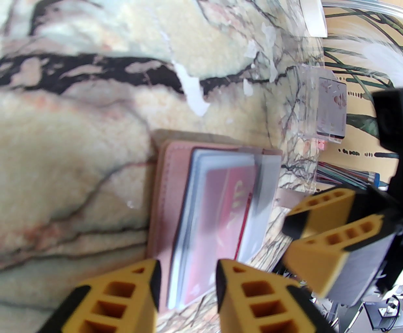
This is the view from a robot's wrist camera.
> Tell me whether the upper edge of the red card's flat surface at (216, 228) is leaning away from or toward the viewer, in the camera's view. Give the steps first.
Normal (right, down, forward): (0.76, 0.20, -0.62)
Result: toward the viewer
